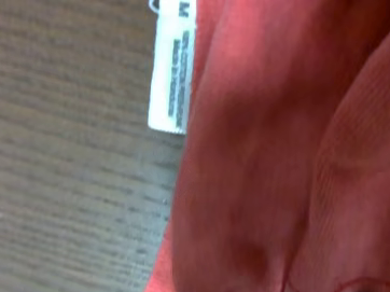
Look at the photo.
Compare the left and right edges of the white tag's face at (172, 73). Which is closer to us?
Right
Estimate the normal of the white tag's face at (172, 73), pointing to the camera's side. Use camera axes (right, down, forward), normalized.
x=-0.37, y=0.19, z=-0.91
